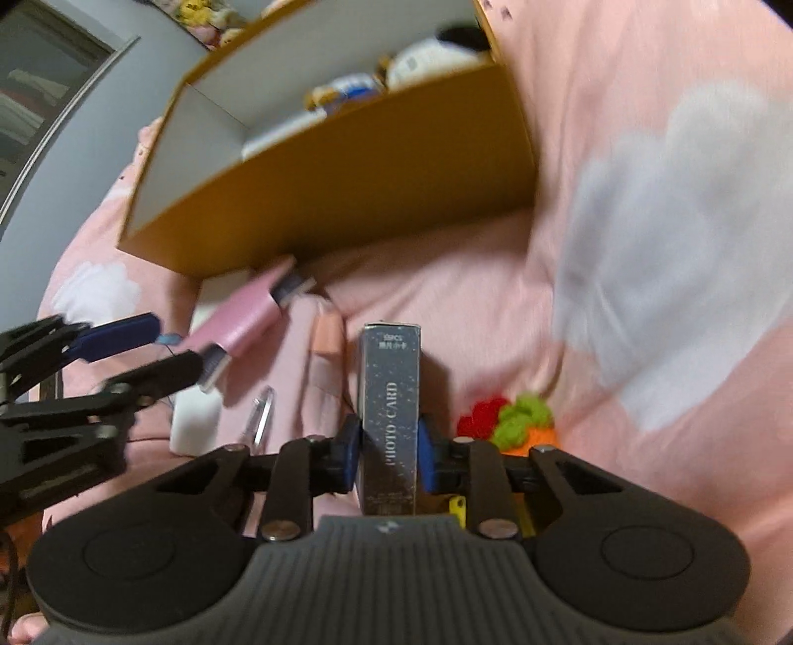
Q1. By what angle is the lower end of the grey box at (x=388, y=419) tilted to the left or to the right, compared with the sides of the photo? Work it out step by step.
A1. Ends: lower (x=386, y=515); upper (x=391, y=323)
Result: To the left by 2 deg.

